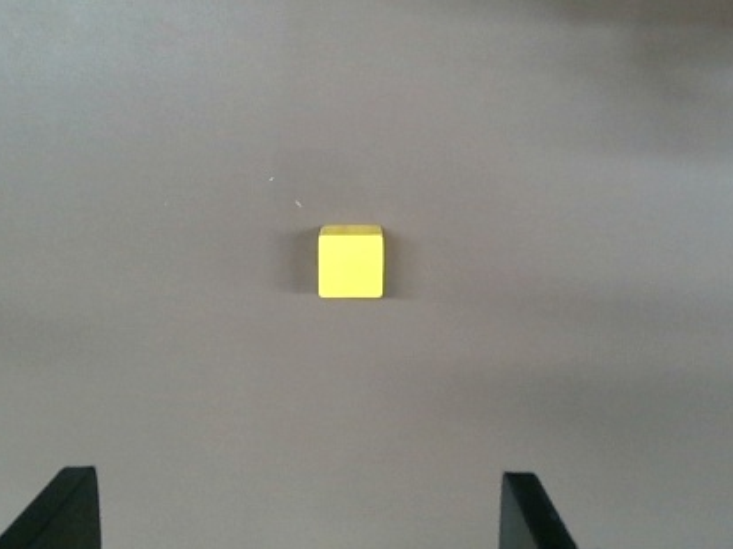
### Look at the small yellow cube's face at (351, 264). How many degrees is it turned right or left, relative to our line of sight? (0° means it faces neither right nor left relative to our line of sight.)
0°

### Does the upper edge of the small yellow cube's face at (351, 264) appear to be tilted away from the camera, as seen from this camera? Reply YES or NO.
NO

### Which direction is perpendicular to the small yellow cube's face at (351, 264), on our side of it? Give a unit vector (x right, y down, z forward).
[0.03, 0.17, -0.99]

